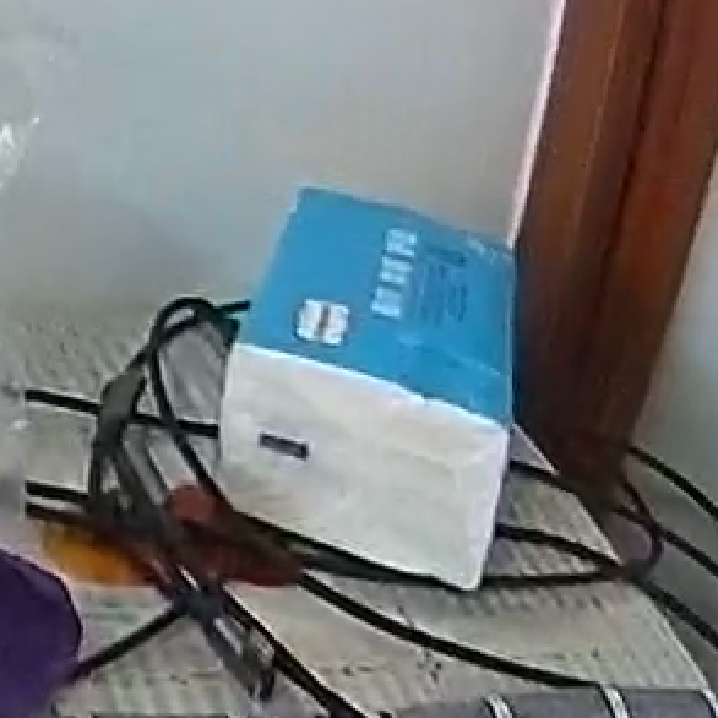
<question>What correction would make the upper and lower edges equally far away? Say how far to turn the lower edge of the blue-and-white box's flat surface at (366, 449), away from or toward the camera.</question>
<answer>turn it toward the camera by 24 degrees</answer>
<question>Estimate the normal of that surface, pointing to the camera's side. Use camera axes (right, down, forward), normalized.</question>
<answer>[-0.11, 0.36, -0.93]</answer>
